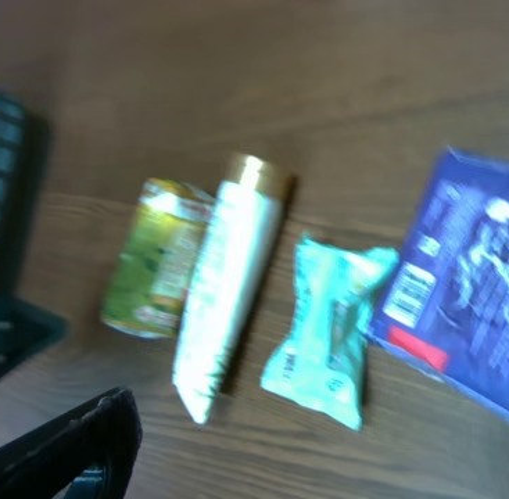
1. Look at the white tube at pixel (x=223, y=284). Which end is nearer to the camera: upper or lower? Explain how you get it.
Ends: lower (x=184, y=420); upper (x=260, y=159)
Axis, upper to lower (right, down, forward): [-0.28, 0.95, 0.11]
Result: Upper
